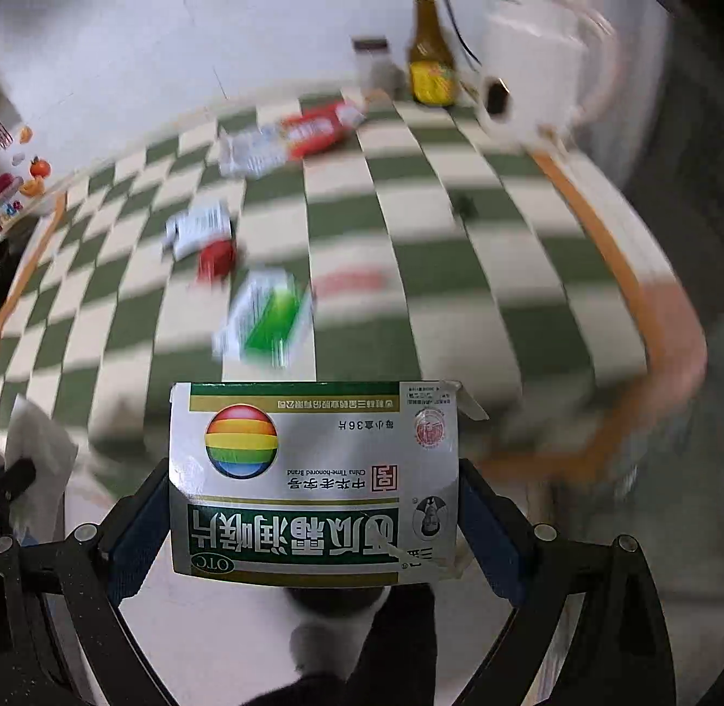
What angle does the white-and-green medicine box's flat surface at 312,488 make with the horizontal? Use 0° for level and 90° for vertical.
15 degrees

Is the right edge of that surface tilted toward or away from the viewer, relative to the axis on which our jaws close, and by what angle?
Toward by 1 degree

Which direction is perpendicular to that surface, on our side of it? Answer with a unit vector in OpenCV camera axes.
(0.12, -0.27, -0.96)

